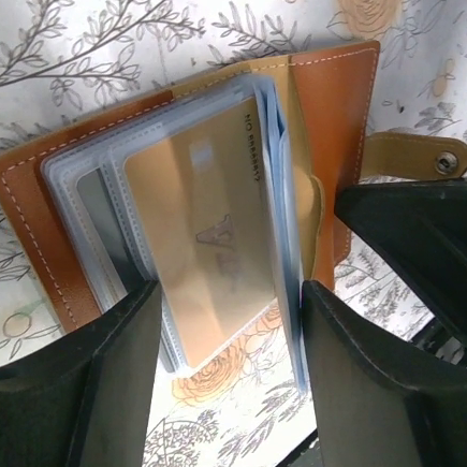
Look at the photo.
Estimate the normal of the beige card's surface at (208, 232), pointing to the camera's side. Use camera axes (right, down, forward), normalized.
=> (0.60, 0.34, -0.73)
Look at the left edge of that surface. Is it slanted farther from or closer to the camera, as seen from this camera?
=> closer to the camera
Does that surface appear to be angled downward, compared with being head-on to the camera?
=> yes
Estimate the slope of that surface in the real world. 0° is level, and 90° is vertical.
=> 1 degree
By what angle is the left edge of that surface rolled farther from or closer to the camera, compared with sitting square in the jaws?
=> 38 degrees closer to the camera
